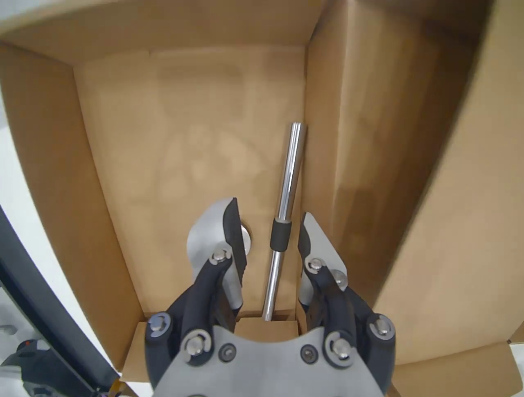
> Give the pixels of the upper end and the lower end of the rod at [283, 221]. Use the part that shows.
[300, 122] and [266, 320]
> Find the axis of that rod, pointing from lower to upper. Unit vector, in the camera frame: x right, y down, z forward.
x=0.11, y=-0.95, z=-0.30
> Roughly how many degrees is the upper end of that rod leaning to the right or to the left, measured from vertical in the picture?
to the right by 10 degrees
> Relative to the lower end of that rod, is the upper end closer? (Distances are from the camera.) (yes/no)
yes
